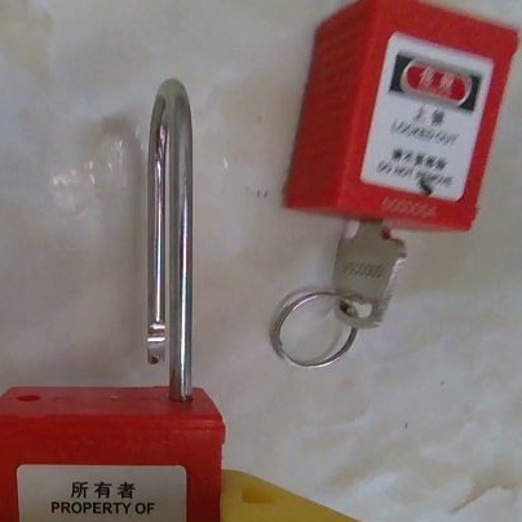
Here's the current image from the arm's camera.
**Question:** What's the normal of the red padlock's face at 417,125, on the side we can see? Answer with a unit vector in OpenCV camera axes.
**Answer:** [0.47, 0.09, -0.88]

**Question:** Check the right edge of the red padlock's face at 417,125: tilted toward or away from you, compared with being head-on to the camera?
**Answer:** away

